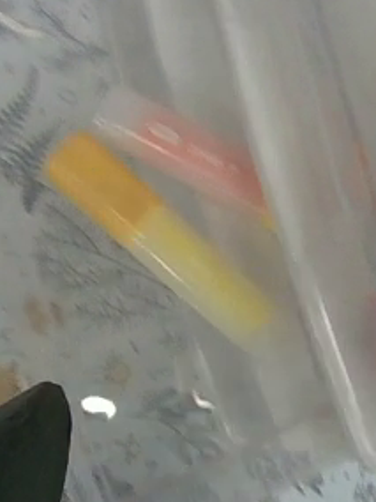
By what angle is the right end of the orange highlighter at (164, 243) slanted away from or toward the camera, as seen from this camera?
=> 8 deg away
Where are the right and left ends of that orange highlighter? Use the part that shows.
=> (265, 338) and (59, 145)
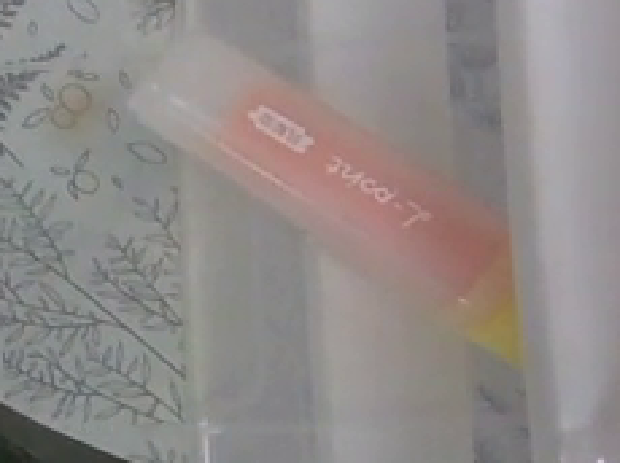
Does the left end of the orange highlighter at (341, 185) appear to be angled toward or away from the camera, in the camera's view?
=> toward
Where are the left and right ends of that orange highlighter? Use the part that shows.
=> (159, 62) and (556, 329)
